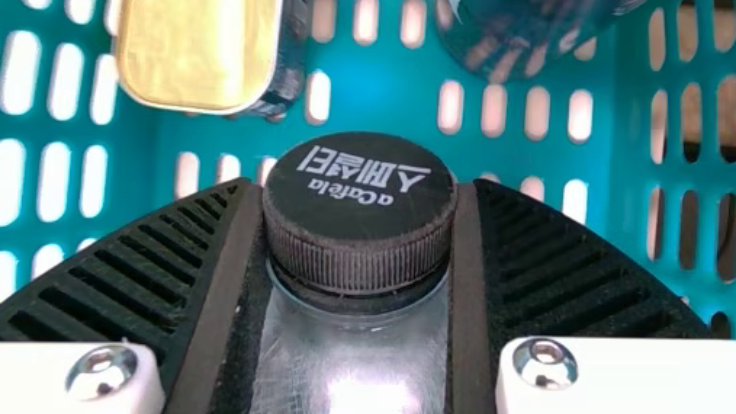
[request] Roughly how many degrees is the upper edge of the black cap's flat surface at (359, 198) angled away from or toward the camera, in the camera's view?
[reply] Away from the camera by 52°.
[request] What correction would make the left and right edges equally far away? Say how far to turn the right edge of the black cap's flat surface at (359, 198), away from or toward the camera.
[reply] Turn it away from the camera by 2°.
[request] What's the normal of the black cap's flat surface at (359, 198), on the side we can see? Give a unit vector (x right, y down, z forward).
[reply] [-0.01, -0.78, -0.63]
